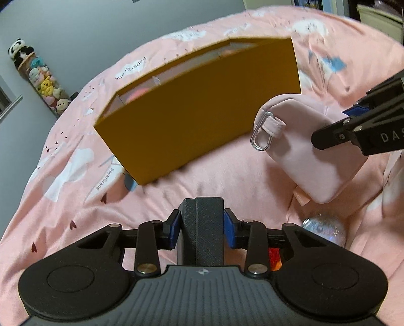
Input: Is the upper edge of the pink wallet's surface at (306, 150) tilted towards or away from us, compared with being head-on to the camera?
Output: Towards
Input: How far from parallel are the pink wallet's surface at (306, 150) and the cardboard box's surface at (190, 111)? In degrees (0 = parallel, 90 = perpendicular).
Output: 58°
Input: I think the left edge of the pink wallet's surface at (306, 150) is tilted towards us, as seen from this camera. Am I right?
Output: No
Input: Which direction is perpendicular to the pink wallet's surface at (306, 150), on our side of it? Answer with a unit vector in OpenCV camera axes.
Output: (-0.67, 0.42, -0.60)
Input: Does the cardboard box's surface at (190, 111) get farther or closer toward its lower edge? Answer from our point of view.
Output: Farther
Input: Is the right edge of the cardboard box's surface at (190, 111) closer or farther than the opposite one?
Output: Farther
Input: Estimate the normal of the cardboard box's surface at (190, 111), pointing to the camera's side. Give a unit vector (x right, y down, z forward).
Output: (0.27, 0.54, -0.79)
